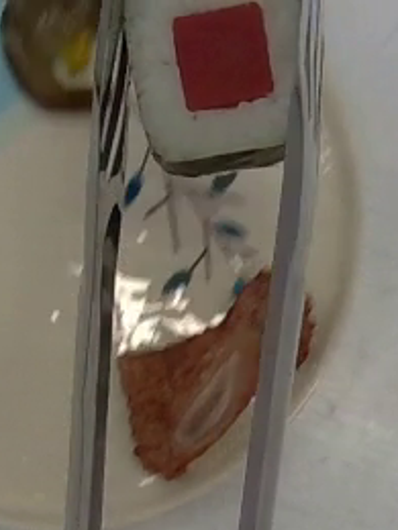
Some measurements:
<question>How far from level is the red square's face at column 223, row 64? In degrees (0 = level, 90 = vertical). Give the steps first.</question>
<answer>Normal (right, down, forward): x=-0.06, y=-0.14, z=-0.99
Up: x=-0.01, y=-0.18, z=-0.98
Result: 4°</answer>
